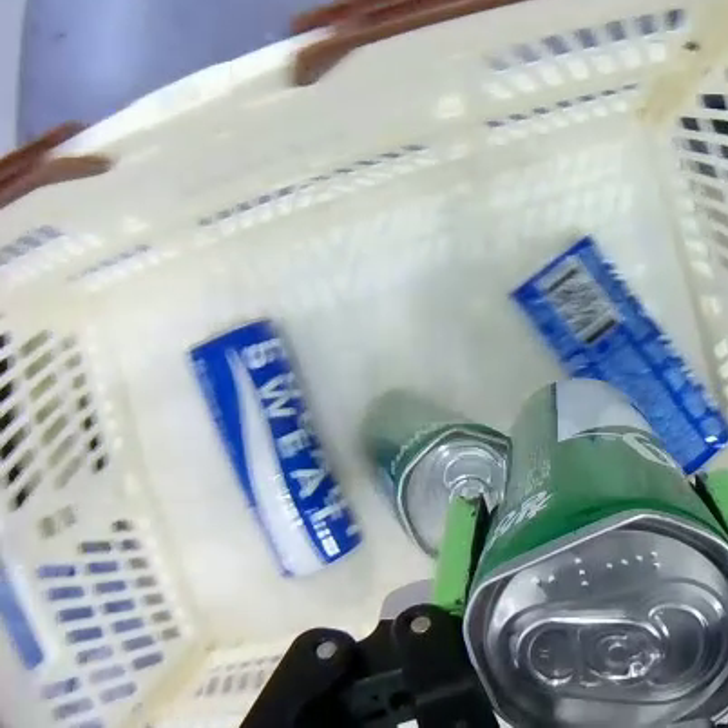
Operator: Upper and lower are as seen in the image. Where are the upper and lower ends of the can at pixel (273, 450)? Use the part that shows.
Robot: (228, 330) and (326, 566)
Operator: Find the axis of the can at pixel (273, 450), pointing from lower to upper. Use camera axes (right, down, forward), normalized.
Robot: [-0.36, -0.93, 0.01]
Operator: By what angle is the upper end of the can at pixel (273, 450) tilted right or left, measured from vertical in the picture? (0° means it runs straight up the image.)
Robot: Left by 23 degrees.
